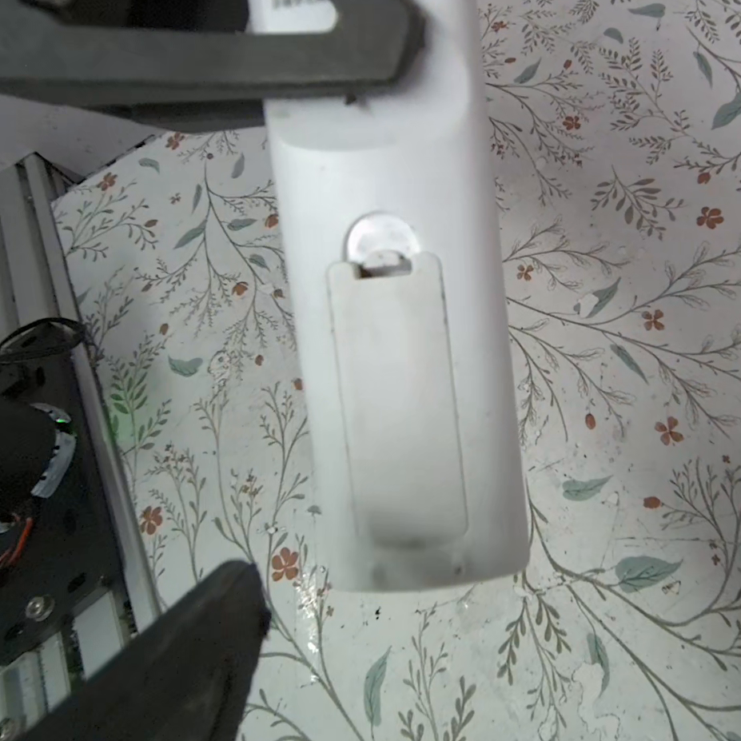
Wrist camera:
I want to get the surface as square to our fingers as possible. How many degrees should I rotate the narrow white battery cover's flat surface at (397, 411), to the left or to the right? turn it 4° to the right
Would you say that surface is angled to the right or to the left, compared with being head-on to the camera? to the left
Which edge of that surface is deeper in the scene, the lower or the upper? the lower edge
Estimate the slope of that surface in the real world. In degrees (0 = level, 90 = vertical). 36°
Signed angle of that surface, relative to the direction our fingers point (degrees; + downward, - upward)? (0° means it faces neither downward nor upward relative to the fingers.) -22
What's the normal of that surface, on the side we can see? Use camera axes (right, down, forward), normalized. (-0.32, 0.22, -0.92)
